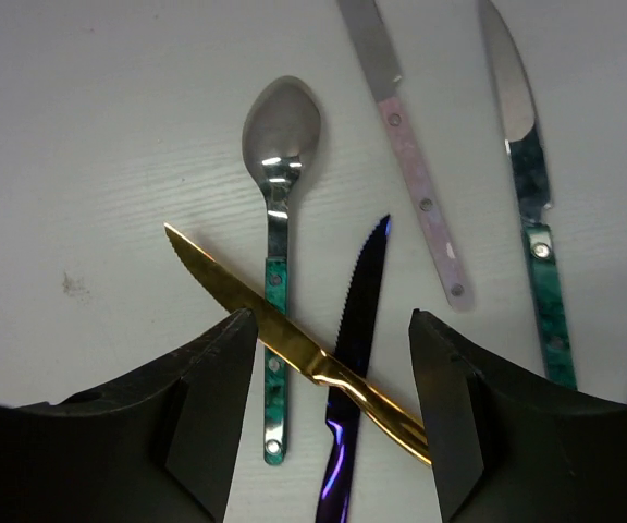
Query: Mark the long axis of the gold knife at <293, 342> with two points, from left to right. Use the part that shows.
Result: <158, 231> and <434, 457>
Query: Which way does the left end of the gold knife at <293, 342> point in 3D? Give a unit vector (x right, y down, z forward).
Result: x=-0.78, y=-0.63, z=0.06
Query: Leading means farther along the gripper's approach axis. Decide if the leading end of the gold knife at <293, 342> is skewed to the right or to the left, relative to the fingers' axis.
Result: Left
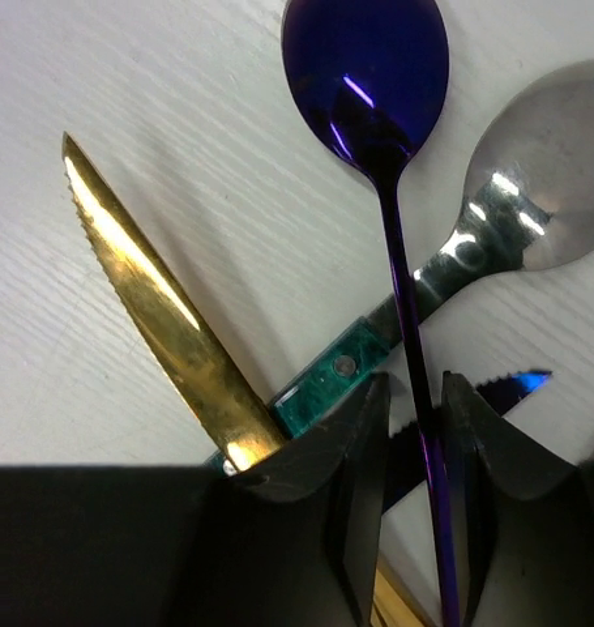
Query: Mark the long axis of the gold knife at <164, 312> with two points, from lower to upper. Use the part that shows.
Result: <260, 462> and <53, 139>
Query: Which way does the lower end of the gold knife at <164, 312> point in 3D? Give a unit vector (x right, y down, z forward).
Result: x=0.51, y=0.86, z=0.03
